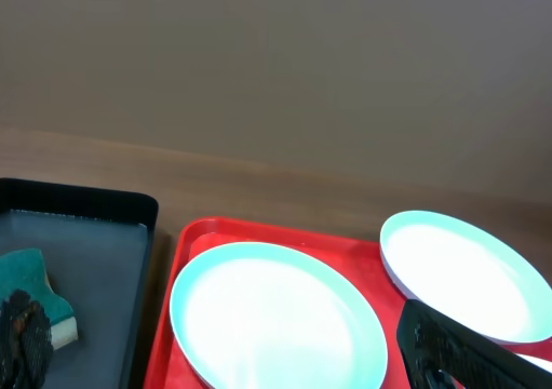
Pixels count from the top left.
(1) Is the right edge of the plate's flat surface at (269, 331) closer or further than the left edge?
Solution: further
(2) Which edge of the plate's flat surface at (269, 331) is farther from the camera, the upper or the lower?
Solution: upper
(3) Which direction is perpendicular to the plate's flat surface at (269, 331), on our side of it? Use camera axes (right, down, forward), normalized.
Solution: x=0.23, y=-0.85, z=-0.48
